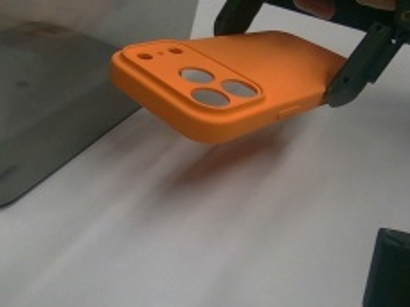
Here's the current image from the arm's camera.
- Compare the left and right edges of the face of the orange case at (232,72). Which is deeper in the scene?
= Right
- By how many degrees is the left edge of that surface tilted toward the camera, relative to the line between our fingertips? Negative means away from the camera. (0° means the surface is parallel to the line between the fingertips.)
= 10
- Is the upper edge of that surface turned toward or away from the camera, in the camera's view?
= Away
